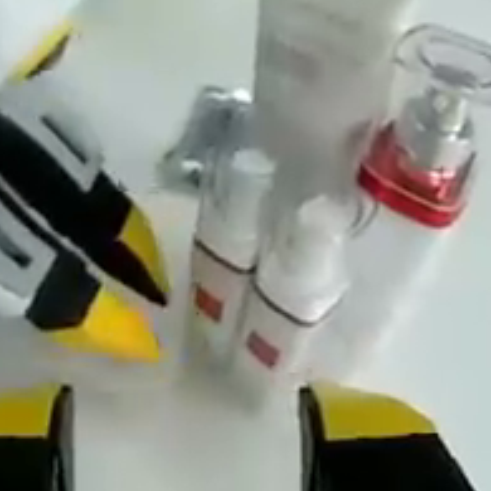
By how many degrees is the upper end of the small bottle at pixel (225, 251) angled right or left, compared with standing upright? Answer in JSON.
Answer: {"direction": "right", "degrees": 2}
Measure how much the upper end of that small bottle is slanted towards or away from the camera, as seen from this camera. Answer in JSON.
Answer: {"direction": "towards", "degrees": 47}
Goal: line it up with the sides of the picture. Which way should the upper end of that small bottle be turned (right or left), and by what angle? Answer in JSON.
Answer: {"turn": "left", "degrees": 11}
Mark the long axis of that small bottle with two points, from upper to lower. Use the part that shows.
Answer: (245, 147) and (204, 356)
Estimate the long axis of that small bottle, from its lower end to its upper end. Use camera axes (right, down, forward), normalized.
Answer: (0.16, -0.71, -0.69)
